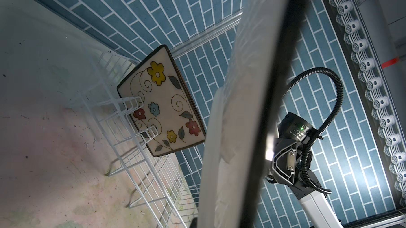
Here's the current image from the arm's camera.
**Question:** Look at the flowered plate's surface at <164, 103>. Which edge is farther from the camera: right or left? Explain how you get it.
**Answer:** Normal (right, down, forward): x=-0.34, y=0.32, z=-0.88
Result: The left edge.

